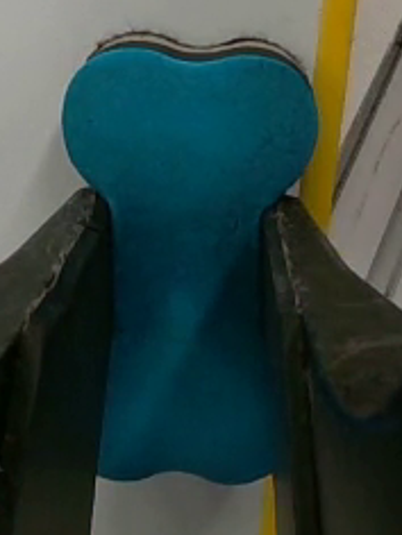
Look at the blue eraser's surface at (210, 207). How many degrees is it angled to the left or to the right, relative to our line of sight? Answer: Left by 3°.
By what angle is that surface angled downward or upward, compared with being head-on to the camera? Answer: Down by 15°.
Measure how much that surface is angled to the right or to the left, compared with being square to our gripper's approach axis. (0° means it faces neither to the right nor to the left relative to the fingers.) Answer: Left by 2°.
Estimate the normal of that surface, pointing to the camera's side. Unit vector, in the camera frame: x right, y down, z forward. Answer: (-0.06, 0.33, -0.94)
